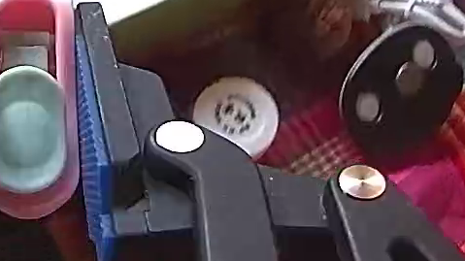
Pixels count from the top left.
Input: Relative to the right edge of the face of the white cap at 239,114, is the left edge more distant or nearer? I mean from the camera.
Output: Nearer
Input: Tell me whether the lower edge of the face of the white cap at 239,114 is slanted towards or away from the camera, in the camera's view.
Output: Towards
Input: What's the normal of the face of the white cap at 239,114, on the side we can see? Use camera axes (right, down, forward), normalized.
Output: (0.27, -0.39, -0.88)
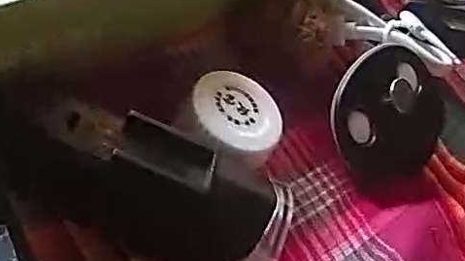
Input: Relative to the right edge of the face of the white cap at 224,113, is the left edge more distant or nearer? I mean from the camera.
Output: Nearer
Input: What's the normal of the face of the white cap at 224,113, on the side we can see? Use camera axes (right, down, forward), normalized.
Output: (0.41, -0.60, -0.68)
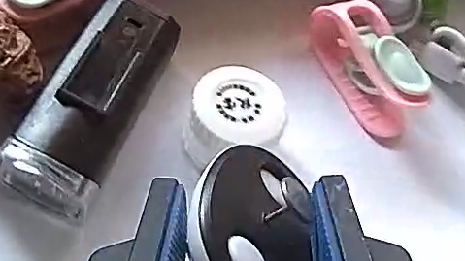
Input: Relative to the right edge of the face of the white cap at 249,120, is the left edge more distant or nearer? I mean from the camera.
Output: Nearer
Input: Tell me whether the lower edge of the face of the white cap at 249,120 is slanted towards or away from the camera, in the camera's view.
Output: Towards
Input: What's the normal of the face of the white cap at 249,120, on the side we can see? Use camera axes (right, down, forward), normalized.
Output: (0.21, -0.52, -0.83)
